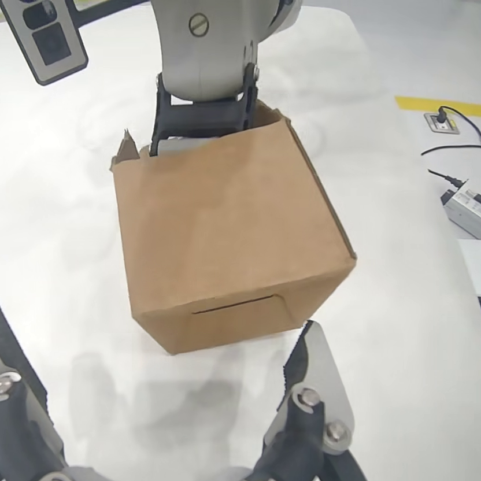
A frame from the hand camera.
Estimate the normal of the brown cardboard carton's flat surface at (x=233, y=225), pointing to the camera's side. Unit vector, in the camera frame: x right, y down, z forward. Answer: x=0.07, y=-0.54, z=-0.84
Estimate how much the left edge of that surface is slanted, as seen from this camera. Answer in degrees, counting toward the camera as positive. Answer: 3
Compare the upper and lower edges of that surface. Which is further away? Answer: upper
